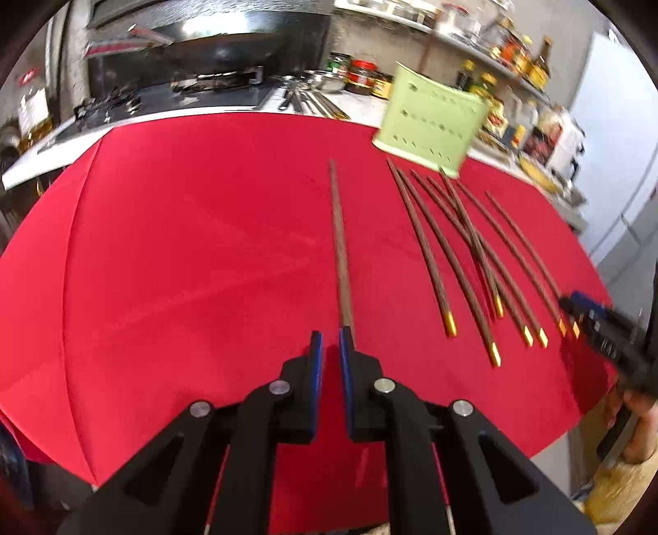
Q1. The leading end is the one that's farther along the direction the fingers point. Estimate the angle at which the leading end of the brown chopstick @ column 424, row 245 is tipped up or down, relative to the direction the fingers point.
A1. up by 38°

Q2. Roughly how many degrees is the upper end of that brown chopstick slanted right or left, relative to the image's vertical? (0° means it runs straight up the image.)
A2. left by 20°

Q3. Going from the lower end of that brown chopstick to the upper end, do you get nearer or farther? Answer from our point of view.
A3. farther

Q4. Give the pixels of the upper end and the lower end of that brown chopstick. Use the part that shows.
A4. column 387, row 157 and column 452, row 337

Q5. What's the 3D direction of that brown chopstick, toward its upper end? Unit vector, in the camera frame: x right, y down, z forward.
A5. [-0.03, -0.78, 0.63]

